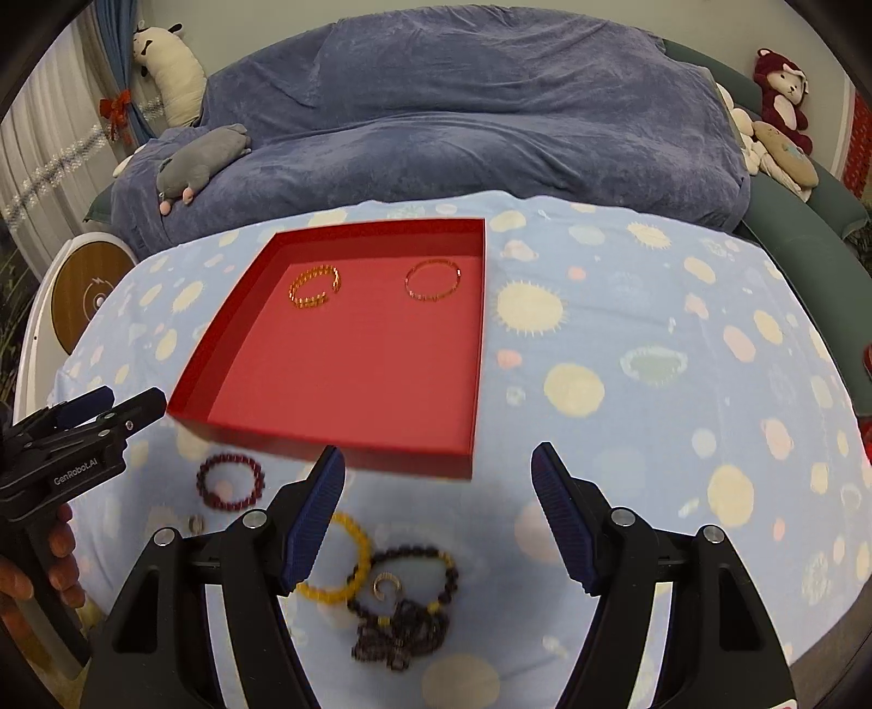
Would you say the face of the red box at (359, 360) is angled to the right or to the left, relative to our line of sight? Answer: Left
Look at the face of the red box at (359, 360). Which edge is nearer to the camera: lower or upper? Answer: Lower
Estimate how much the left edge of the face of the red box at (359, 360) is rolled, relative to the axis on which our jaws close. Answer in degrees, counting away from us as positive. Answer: 5
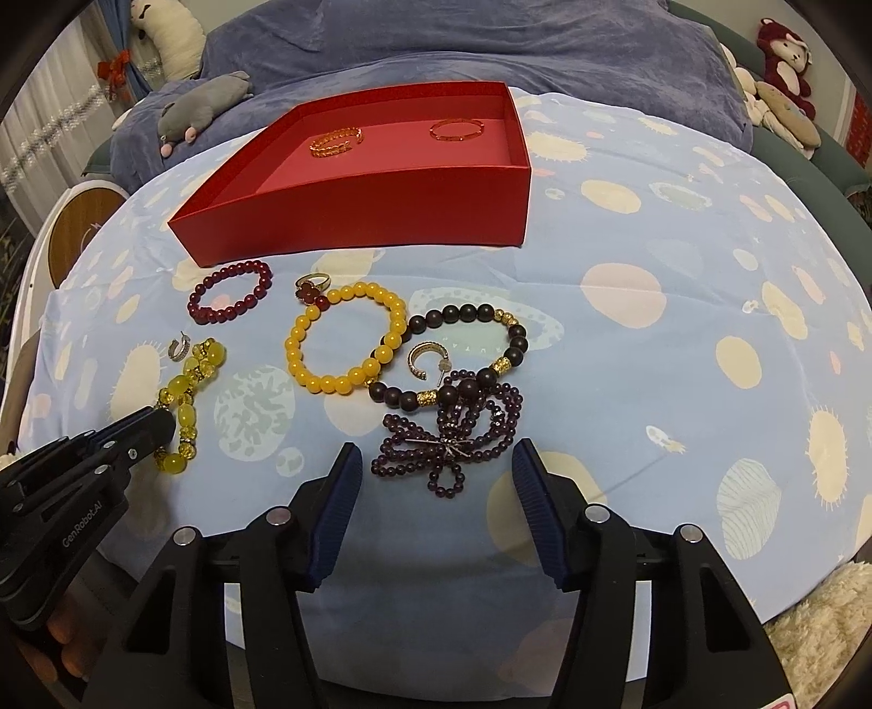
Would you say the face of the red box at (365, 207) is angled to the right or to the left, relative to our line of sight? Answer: Left
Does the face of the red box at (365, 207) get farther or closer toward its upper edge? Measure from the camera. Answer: Closer
